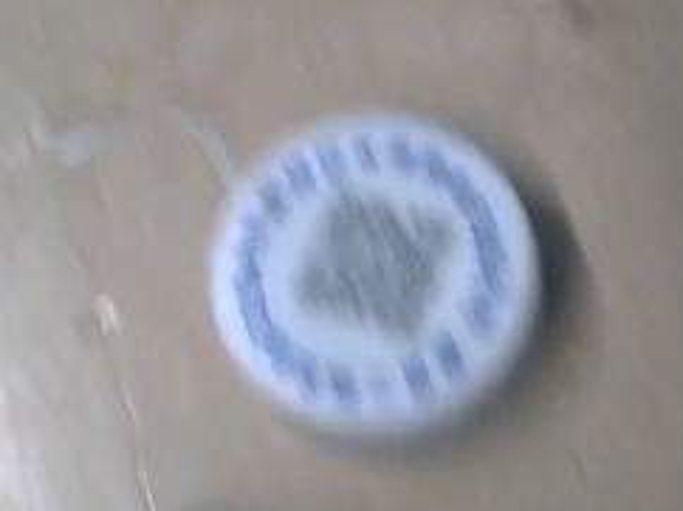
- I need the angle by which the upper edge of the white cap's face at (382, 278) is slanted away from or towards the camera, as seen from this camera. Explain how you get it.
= Normal (right, down, forward): (-0.11, -0.31, -0.94)
Result: Away from the camera by 17 deg.
